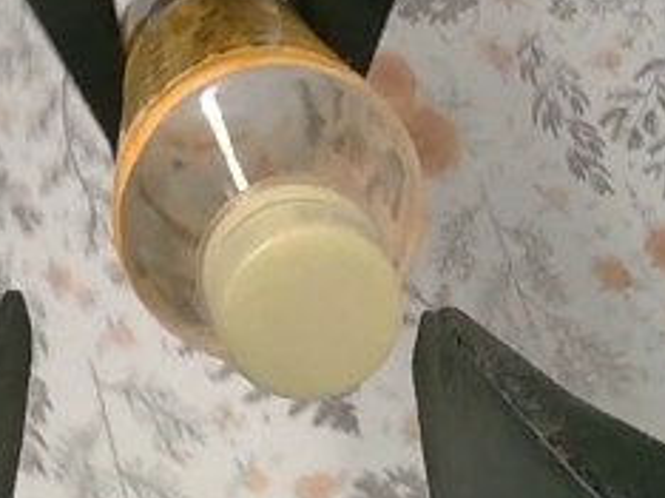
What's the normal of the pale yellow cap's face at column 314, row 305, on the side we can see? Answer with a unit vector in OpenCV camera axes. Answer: x=0.19, y=0.32, z=-0.93
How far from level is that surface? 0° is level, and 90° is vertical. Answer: 44 deg.
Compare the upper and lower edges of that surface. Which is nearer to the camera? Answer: The upper edge.
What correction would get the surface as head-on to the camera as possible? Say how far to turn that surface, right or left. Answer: Turn it left by 11 deg.
